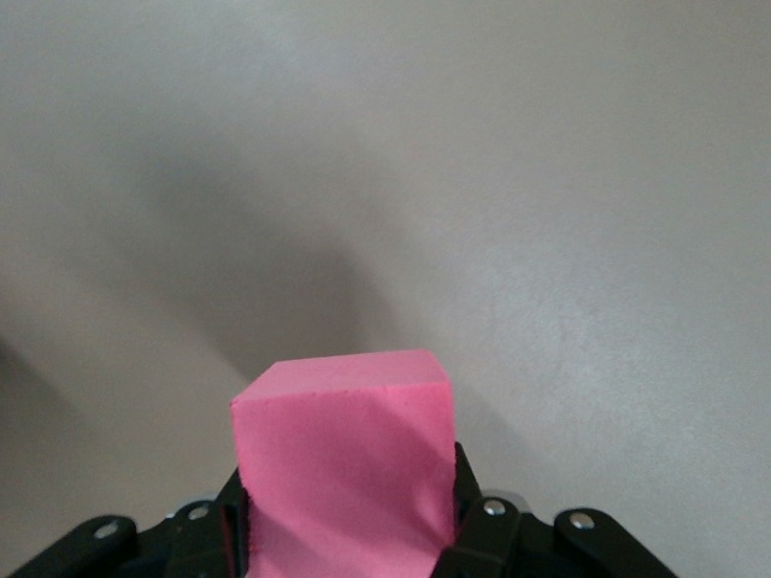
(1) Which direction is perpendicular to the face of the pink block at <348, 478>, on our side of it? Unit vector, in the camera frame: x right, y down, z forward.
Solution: x=0.02, y=0.06, z=-1.00
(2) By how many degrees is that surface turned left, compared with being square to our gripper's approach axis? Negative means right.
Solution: -1
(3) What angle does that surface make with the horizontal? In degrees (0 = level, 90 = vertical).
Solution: 5°
